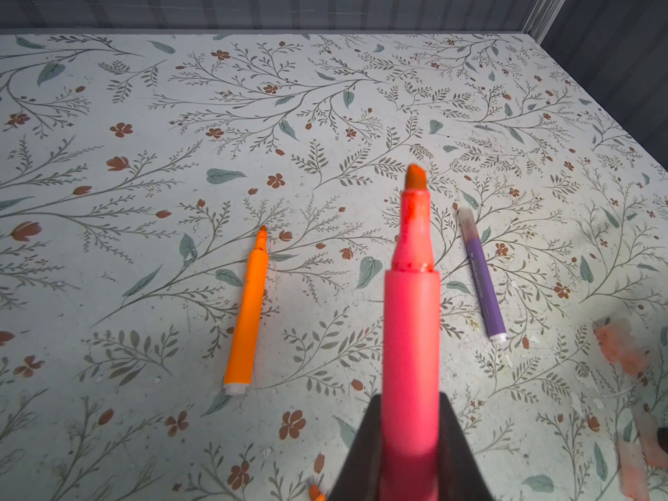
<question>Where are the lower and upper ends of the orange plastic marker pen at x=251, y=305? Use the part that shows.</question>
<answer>x=236, y=395 and x=264, y=225</answer>
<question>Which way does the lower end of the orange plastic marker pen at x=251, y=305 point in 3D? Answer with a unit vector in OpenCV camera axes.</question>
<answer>x=-0.02, y=0.87, z=-0.49</answer>
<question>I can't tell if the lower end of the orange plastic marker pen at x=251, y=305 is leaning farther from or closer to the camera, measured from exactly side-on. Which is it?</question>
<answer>Closer</answer>
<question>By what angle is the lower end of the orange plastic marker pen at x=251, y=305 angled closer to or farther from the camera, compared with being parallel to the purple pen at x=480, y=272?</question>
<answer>0 degrees</answer>
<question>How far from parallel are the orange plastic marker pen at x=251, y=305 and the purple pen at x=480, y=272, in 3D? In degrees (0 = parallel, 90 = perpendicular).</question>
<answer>2 degrees</answer>
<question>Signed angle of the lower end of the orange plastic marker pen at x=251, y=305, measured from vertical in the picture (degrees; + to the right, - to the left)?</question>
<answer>-9</answer>
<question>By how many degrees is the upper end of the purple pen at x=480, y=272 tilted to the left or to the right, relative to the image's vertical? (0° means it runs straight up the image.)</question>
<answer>Left by 14 degrees</answer>
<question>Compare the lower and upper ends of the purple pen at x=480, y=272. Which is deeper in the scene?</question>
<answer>Upper</answer>
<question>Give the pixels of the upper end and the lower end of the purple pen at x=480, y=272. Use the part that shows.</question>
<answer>x=463, y=206 and x=498, y=342</answer>
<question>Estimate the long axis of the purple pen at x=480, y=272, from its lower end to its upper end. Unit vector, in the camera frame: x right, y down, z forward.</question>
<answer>x=0.00, y=-0.87, z=0.49</answer>
